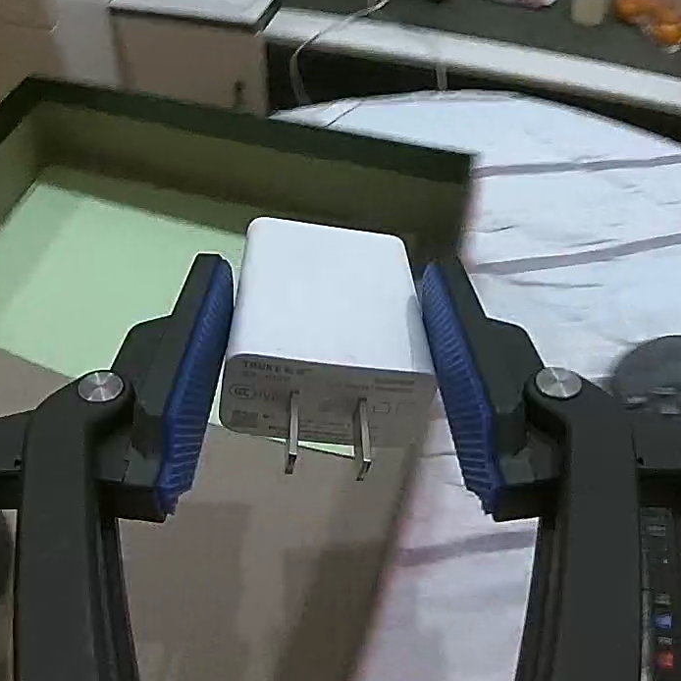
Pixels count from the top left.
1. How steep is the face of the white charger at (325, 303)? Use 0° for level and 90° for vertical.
15 degrees
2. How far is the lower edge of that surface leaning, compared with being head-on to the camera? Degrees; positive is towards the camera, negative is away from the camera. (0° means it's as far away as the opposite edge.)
47
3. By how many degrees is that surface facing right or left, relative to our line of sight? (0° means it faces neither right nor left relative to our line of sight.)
11 degrees right
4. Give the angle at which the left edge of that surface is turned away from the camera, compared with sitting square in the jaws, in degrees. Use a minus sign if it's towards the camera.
-7
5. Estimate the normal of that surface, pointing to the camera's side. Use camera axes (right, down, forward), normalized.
(0.14, -0.69, -0.71)
